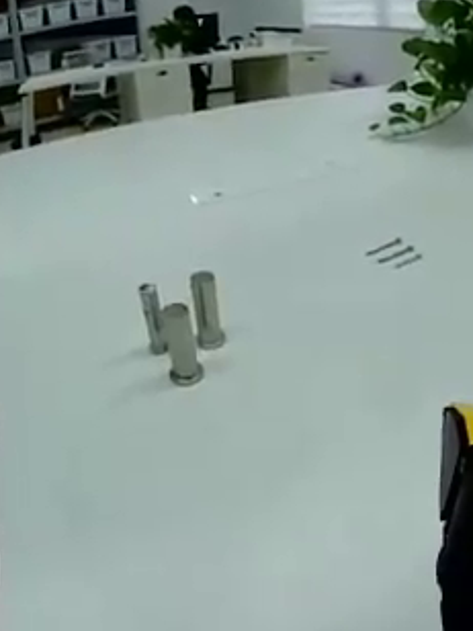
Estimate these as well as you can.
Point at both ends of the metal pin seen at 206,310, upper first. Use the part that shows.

201,271 and 212,349

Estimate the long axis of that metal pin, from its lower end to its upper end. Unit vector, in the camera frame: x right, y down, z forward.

(-0.07, -0.79, -0.61)

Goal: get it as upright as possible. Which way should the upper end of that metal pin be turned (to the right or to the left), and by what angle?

turn it 1 degree to the right

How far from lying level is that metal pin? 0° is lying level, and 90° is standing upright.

89 degrees

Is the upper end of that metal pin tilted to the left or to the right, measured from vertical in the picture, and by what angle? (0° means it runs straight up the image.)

8 degrees to the left

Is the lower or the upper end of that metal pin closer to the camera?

the upper end

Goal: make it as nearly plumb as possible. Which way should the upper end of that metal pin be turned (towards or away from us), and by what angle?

turn it 1 degree towards us

